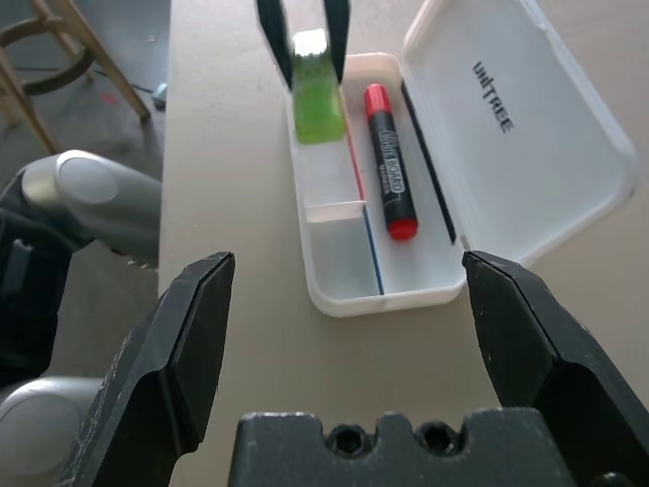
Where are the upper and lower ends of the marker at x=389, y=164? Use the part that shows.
x=373, y=84 and x=405, y=240
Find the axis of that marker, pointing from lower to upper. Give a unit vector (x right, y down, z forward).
(-0.07, -0.86, 0.51)
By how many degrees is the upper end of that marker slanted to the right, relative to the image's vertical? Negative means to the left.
-12
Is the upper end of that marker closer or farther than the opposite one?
Farther
